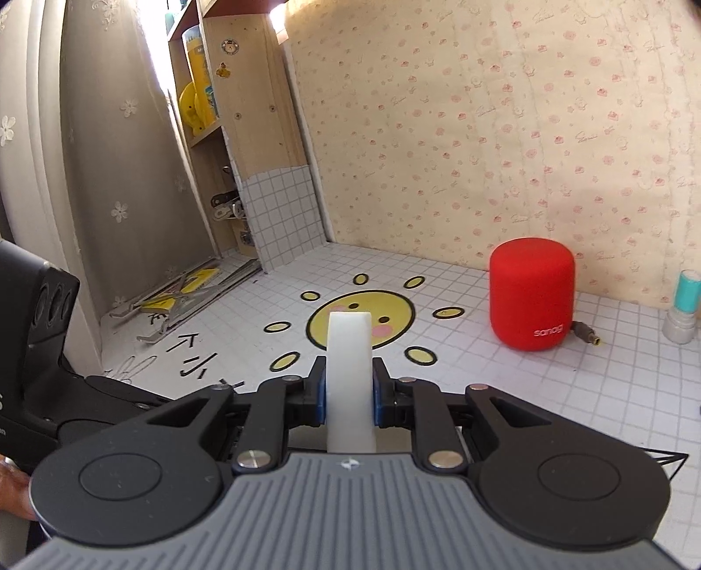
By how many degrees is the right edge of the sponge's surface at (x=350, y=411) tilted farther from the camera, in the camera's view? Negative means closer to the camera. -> -3
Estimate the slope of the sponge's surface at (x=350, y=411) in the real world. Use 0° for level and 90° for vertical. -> 43°.
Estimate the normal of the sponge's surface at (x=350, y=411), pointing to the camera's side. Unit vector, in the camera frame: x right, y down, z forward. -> x=-0.05, y=-0.35, z=-0.93
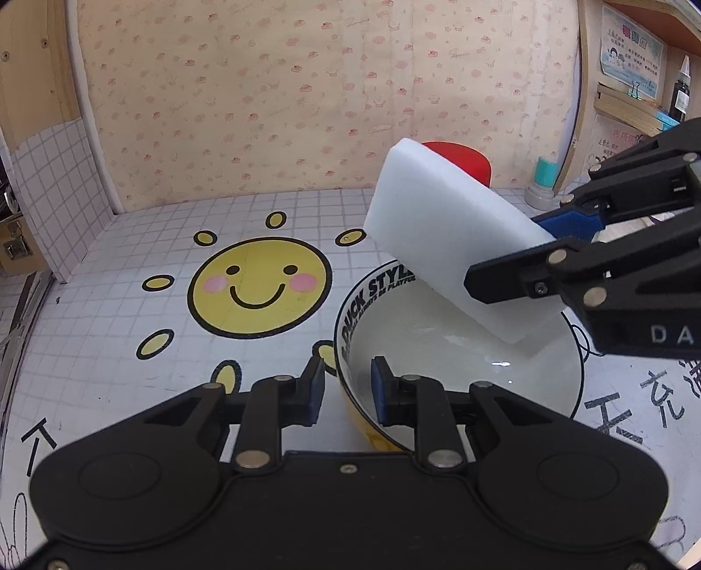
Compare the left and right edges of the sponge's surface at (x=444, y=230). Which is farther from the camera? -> Left.
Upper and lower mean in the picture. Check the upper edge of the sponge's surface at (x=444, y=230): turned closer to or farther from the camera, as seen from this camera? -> Closer.
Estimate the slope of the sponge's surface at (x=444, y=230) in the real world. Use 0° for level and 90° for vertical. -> 87°.
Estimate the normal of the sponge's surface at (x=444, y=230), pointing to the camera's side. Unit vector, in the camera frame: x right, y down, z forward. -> x=-0.55, y=0.53, z=-0.65
